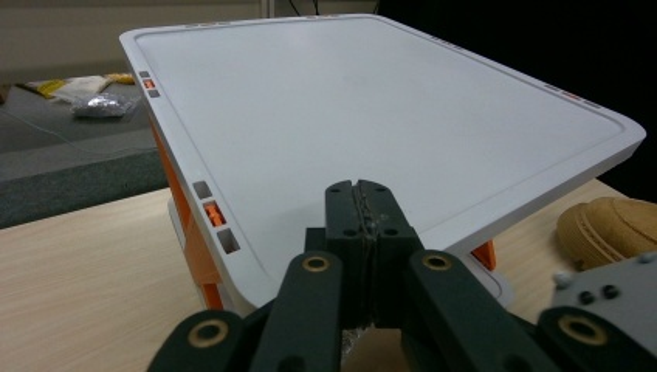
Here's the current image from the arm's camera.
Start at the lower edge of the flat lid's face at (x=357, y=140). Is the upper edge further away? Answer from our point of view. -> Yes.
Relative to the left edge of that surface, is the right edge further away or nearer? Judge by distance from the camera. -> Further away.
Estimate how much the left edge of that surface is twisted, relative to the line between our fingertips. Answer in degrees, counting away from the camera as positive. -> -5
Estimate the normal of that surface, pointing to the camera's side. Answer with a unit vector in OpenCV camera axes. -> [0.09, -0.77, -0.64]
